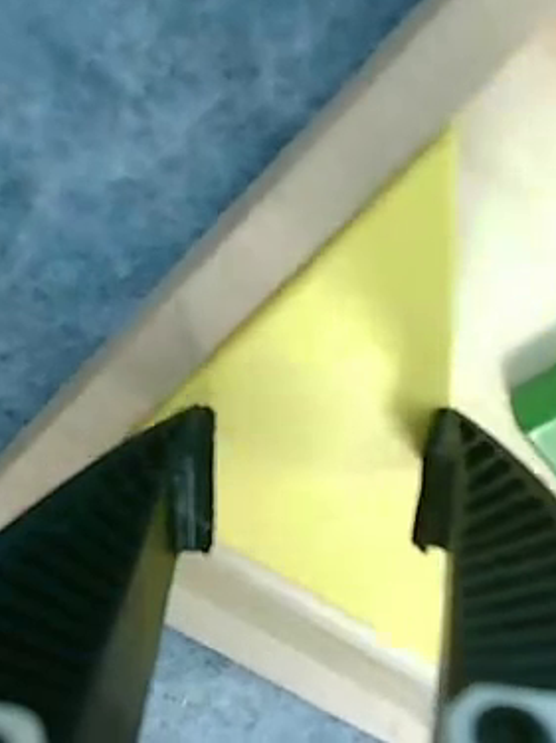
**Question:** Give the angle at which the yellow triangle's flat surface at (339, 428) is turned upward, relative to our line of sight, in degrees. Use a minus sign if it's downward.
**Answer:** -42

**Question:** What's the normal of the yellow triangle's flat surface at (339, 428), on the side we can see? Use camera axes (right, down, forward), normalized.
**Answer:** (0.02, 0.62, -0.78)

